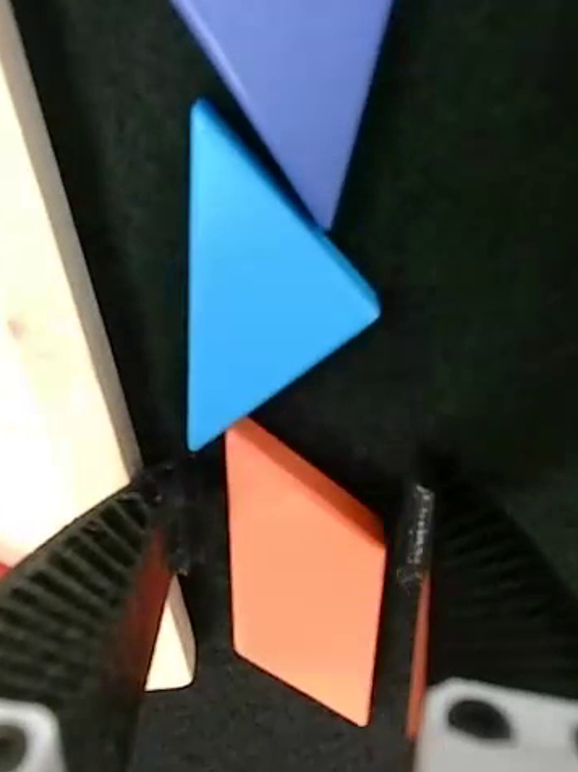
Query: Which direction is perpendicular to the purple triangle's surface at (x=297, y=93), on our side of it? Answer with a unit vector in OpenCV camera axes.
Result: [0.05, 0.55, -0.83]
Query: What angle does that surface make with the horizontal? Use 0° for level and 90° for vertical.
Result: 2°.
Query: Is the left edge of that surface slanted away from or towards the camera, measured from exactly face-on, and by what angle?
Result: Towards by 3°.
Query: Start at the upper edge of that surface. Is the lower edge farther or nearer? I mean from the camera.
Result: Farther.
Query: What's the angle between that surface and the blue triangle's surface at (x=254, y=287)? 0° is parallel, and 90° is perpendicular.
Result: 5°.
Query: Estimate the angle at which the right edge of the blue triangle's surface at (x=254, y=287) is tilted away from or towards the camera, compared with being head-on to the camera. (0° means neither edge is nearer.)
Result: Towards by 5°.
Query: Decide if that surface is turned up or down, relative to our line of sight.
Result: Down.
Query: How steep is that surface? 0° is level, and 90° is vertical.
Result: 5°.
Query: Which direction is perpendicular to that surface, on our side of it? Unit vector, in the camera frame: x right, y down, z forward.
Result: [-0.04, 0.54, -0.84]
